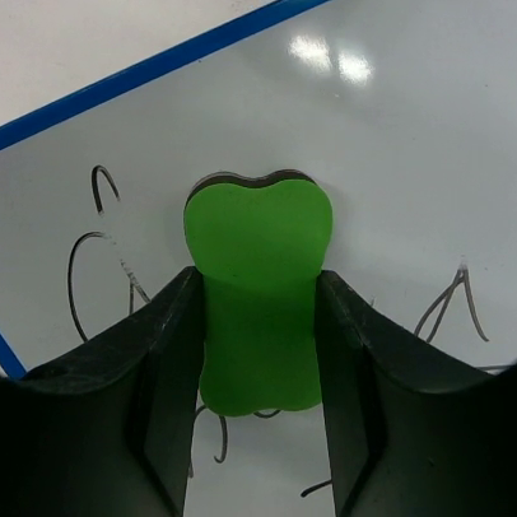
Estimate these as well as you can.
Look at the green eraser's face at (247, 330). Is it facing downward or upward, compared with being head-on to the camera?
down
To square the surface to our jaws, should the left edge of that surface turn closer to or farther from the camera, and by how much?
turn it farther from the camera by 2°
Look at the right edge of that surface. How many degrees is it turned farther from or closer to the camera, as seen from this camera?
farther by 1°
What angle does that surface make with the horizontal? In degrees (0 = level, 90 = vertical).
29°
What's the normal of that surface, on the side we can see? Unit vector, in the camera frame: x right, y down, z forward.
x=0.04, y=0.26, z=-0.97
